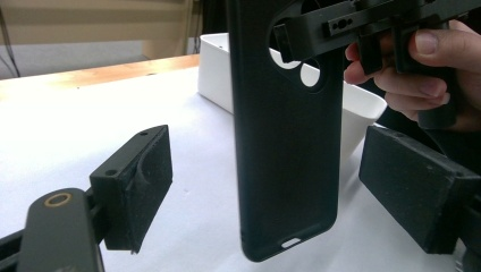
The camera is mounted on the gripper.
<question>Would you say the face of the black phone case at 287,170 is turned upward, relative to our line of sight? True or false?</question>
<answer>false</answer>
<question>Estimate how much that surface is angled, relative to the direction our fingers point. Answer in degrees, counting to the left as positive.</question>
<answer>-24</answer>
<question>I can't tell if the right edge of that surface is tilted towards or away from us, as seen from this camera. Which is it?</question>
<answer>away from us</answer>
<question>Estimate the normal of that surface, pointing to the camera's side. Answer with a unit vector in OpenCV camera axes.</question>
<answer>[0.41, 0.23, -0.88]</answer>
